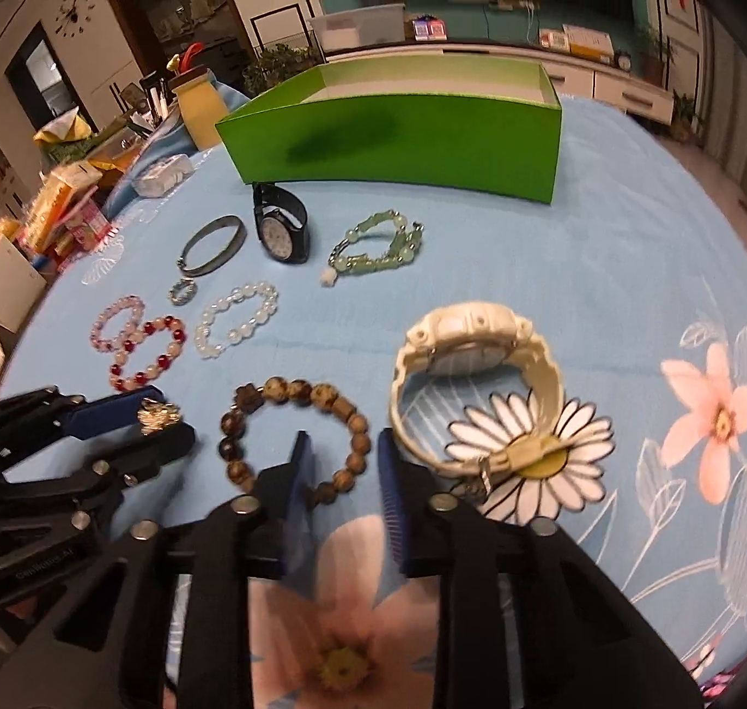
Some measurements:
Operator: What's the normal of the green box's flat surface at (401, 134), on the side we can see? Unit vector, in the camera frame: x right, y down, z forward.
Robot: x=-0.37, y=0.83, z=-0.42
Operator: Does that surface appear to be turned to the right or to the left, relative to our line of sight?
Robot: Left.
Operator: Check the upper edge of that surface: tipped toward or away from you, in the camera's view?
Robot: Toward.
